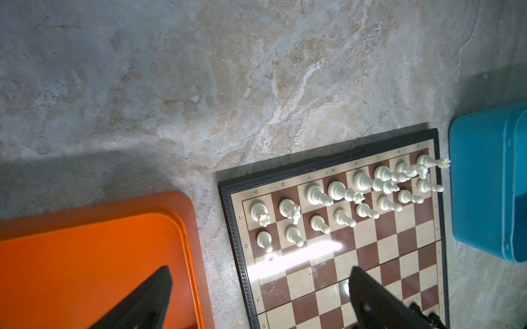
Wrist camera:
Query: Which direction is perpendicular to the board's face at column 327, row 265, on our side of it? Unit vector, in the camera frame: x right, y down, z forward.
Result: [0.24, 0.08, -0.97]
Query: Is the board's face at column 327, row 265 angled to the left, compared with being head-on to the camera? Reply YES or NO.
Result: NO
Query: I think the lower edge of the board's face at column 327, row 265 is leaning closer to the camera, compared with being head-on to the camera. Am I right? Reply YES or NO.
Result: NO
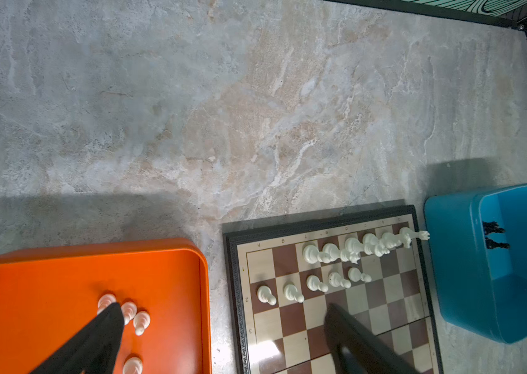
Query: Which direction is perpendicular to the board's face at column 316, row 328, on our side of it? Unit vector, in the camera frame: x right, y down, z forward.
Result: [0.43, -0.12, -0.89]
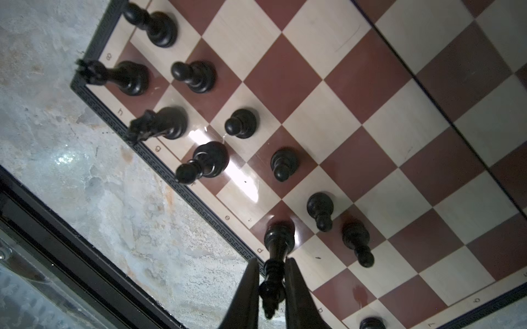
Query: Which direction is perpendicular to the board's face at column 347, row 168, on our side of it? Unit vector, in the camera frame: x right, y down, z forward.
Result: [-0.16, 0.26, -0.95]
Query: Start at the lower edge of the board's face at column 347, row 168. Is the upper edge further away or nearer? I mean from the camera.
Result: nearer
